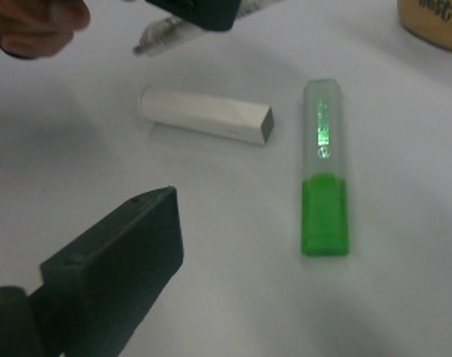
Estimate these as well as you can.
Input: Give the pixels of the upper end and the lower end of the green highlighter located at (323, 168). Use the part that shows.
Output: (322, 79) and (323, 255)
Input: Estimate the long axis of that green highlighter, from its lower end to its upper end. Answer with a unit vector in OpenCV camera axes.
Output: (0.15, -0.85, 0.51)
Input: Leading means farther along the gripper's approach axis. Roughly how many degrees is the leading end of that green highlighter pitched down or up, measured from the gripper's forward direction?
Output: 40° up
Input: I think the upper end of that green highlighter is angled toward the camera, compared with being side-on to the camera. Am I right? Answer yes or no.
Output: no
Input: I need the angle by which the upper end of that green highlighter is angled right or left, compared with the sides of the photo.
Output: 0°
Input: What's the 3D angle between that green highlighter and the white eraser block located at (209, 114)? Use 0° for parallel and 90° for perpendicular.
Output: 75°
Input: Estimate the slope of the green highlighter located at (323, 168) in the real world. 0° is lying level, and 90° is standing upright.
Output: 1°
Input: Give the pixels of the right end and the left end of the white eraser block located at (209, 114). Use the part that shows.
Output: (272, 126) and (139, 101)
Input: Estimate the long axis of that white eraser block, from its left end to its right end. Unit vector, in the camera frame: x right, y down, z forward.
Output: (0.88, 0.21, -0.43)
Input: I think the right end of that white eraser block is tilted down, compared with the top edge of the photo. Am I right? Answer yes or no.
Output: yes
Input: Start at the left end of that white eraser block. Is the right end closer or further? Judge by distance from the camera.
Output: closer
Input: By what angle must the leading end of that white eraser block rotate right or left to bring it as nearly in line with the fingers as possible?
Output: turn it 74° right
